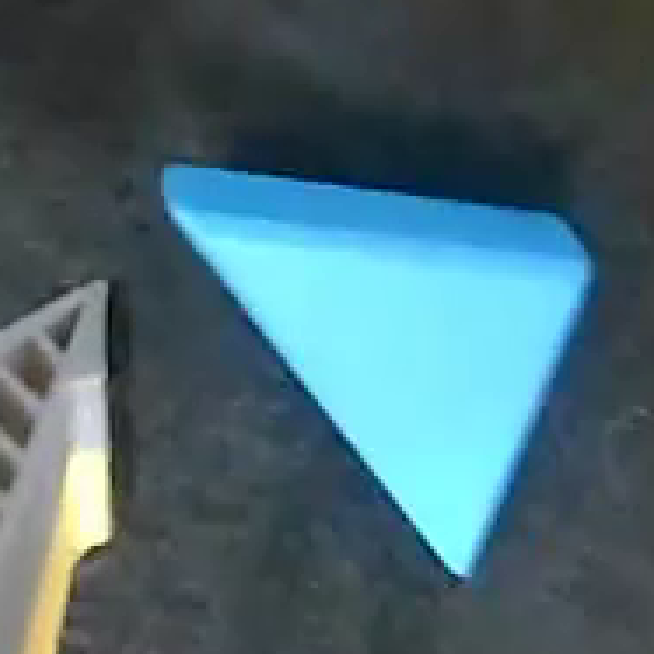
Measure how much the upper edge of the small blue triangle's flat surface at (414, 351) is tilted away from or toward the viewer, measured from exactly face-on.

36 degrees toward the viewer.

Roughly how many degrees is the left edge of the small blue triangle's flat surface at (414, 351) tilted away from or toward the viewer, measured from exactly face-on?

7 degrees toward the viewer.

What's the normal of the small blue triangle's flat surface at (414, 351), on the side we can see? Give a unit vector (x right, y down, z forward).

x=0.06, y=0.57, z=-0.82

